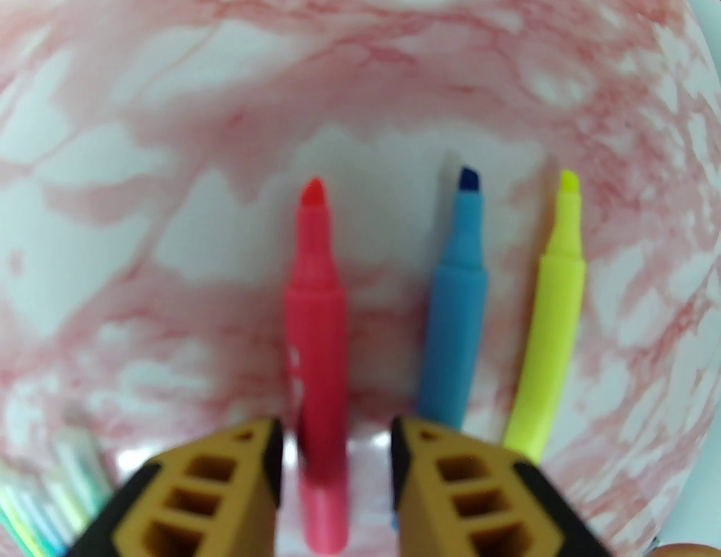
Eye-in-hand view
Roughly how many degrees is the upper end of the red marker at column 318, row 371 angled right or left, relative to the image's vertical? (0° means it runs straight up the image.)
2° left
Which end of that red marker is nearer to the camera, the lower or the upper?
upper
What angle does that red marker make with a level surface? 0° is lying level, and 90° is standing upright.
3°
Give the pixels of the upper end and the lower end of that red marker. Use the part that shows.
column 312, row 178 and column 328, row 554
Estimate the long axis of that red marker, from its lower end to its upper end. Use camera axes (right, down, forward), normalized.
x=-0.02, y=-0.99, z=-0.12
